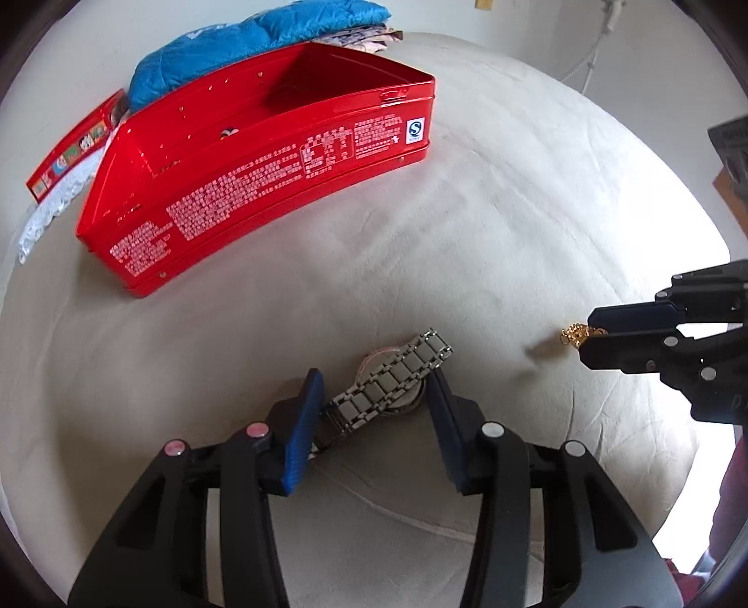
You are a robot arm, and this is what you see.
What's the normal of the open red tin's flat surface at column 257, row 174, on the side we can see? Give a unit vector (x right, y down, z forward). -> (0.54, 0.74, -0.41)
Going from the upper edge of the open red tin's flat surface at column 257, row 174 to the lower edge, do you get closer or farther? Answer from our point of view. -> Farther
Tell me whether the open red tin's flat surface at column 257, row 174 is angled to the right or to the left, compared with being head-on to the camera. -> Right
